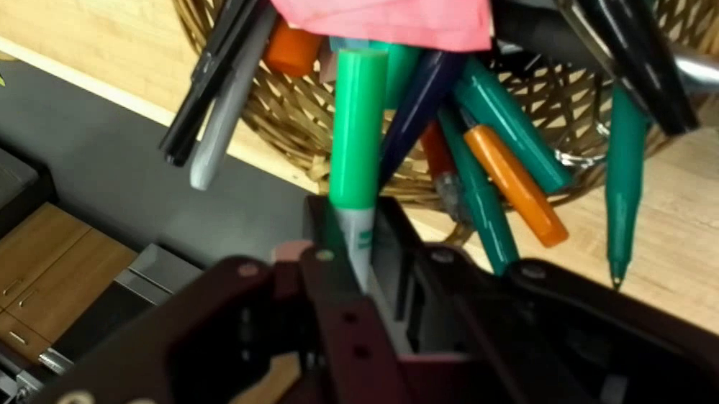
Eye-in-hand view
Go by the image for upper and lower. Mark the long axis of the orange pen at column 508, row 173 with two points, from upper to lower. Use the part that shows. column 459, row 110 and column 562, row 241
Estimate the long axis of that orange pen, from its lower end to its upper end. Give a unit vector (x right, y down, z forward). [-0.57, -0.82, 0.01]
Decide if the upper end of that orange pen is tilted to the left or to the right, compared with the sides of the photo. Left.
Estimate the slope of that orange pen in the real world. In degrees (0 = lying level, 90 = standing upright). 17°.
